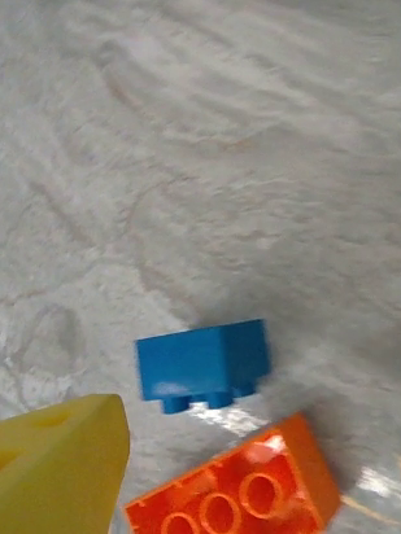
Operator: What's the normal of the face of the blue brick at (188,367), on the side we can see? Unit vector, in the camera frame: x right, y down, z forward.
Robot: (-0.49, -0.03, -0.87)
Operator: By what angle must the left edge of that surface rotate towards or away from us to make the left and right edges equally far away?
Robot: turn it towards us by 31 degrees
